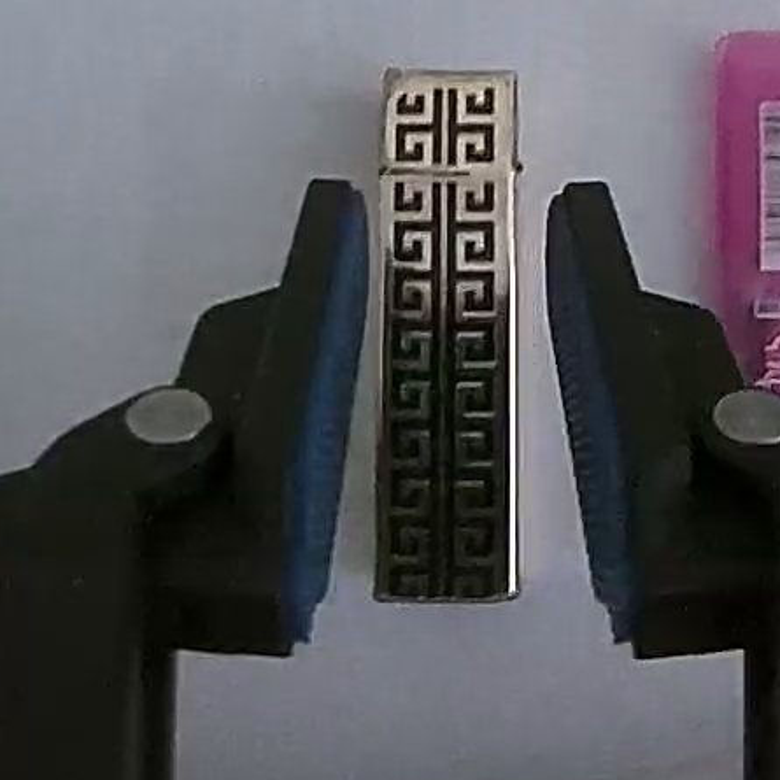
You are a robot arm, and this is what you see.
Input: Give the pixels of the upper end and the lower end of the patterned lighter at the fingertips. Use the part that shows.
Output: (448, 70) and (441, 601)
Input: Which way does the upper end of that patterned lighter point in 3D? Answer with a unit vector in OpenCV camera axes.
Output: (0.02, -1.00, -0.03)
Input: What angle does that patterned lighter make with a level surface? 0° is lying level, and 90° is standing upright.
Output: 1 degree
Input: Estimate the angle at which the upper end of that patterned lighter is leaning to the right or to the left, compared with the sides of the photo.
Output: to the right by 1 degree
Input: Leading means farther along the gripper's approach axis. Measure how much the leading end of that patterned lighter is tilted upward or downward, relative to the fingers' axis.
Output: upward by 52 degrees
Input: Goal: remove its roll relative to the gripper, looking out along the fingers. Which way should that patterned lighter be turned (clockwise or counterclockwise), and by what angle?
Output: turn it counterclockwise by 1 degree
